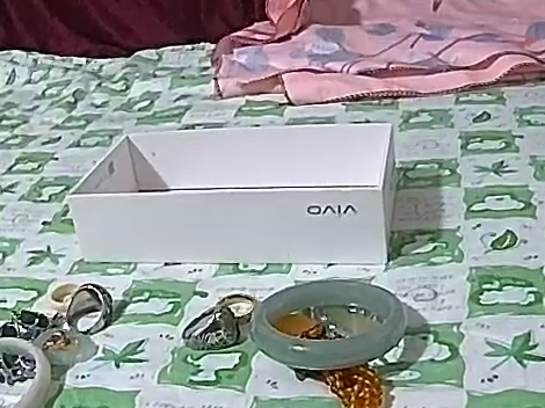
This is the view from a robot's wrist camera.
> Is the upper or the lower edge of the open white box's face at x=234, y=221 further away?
lower
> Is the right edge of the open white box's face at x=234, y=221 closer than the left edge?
yep
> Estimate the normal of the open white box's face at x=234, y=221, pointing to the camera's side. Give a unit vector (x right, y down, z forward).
(-0.20, 0.47, -0.86)
